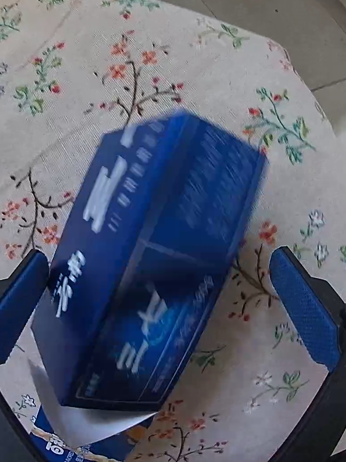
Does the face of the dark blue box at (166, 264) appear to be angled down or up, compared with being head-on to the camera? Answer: down
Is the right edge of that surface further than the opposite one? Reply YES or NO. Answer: YES
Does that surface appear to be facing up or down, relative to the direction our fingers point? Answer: up
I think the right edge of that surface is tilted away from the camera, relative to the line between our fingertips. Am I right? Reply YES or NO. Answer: YES
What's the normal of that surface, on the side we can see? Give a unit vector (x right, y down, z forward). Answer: (0.43, 0.15, -0.89)
